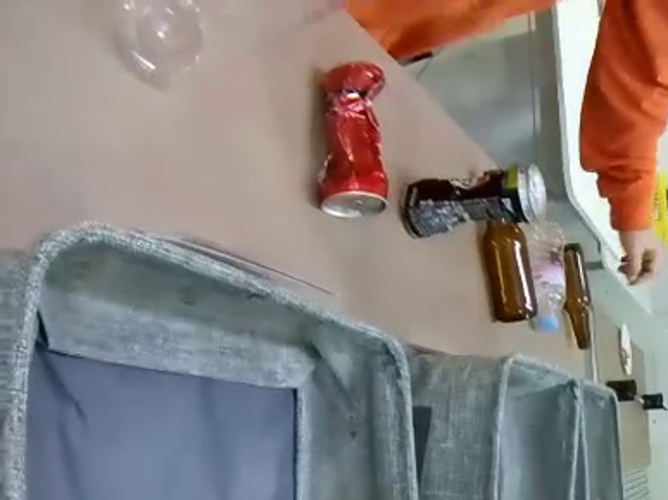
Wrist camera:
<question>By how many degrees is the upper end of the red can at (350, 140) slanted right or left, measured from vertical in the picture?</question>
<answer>Left by 4°.</answer>
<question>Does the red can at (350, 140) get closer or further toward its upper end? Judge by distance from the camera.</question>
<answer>Further.</answer>
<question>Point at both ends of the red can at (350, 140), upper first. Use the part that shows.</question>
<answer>(345, 64) and (357, 216)</answer>
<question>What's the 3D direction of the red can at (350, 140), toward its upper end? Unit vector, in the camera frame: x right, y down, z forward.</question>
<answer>(-0.12, -0.96, 0.27)</answer>
